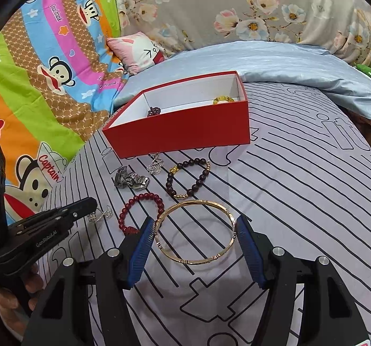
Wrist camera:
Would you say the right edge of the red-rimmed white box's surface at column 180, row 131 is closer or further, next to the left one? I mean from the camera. closer
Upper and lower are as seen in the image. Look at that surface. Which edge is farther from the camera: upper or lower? lower
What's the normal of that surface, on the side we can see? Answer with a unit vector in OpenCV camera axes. x=-0.16, y=0.76, z=-0.63
